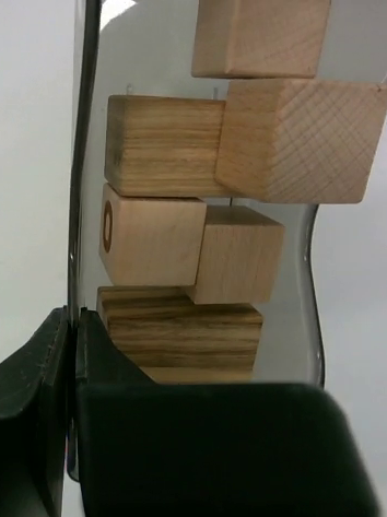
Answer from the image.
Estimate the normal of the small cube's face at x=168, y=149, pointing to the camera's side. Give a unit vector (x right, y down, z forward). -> x=0.25, y=0.27, z=-0.93
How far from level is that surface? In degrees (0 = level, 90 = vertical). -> 39 degrees
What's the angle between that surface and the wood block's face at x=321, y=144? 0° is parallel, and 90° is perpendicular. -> 3 degrees
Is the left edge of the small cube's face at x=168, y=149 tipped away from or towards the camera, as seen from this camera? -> towards
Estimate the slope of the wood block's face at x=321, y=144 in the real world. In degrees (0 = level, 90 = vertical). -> 42 degrees
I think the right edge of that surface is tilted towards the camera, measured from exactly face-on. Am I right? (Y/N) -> N
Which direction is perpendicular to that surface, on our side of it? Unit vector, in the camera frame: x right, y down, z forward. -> x=0.30, y=0.27, z=-0.92
